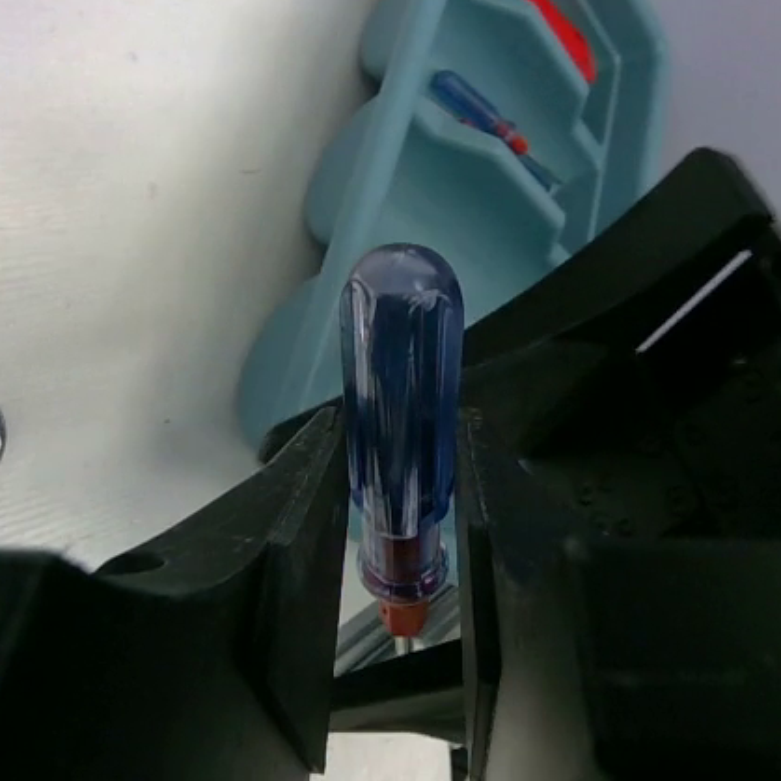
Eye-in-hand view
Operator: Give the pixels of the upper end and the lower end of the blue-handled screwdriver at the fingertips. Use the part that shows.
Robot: x=399, y=245 and x=405, y=638
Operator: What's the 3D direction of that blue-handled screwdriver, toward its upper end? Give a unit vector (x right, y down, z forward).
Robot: x=-0.02, y=-0.78, z=-0.63
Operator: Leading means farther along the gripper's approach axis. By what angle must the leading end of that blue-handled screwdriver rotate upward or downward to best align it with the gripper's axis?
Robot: Turn it 74 degrees down.
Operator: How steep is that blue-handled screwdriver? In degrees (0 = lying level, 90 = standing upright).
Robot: 25 degrees.
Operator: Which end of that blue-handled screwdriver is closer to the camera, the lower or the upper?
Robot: Upper.
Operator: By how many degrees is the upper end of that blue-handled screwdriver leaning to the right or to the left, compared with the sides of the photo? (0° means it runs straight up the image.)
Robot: 1 degree left.
